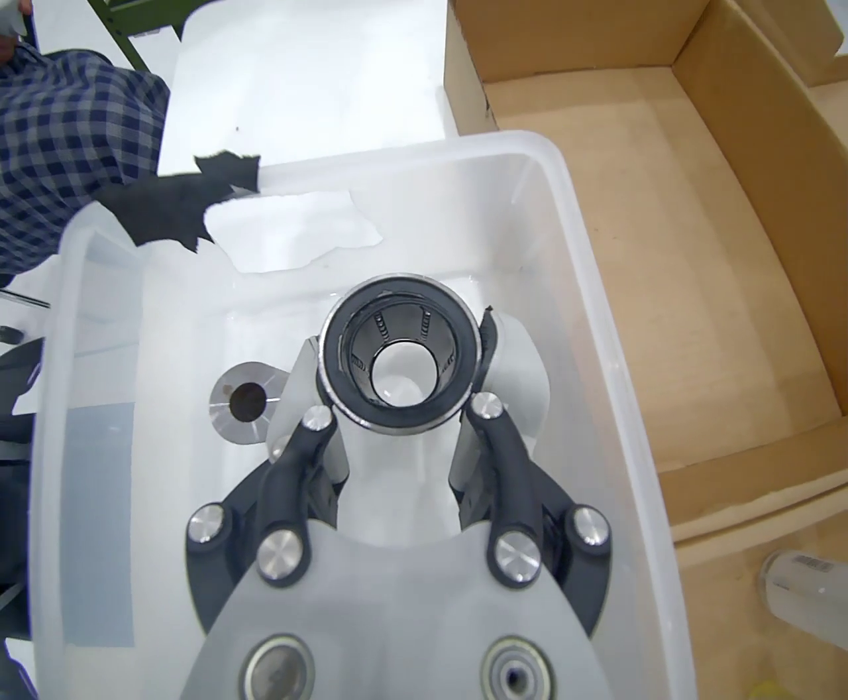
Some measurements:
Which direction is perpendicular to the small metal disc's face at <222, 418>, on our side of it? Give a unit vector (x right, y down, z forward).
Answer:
x=-0.01, y=-0.22, z=-0.98
